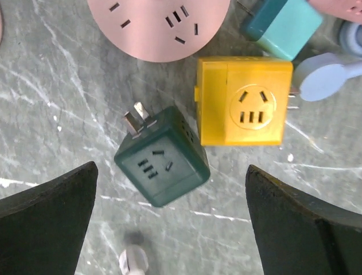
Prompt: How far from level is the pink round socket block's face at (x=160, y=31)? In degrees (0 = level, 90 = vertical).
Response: 0 degrees

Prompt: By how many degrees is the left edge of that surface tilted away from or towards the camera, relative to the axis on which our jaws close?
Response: towards by 1 degree

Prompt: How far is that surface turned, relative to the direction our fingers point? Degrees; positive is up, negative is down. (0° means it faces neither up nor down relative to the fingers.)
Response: 28

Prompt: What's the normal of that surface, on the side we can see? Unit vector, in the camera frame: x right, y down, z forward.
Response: (0.01, 0.38, -0.93)

